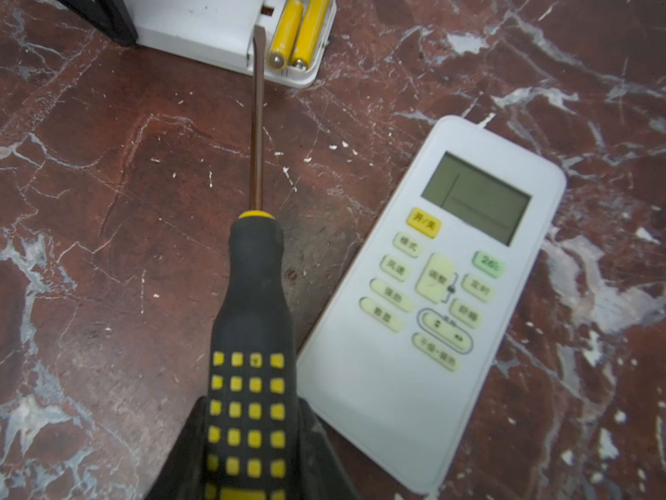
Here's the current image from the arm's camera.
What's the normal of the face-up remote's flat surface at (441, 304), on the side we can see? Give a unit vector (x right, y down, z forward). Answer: [0.21, -0.32, -0.92]
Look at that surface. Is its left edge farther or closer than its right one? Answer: Closer.
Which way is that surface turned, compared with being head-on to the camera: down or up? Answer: Up.
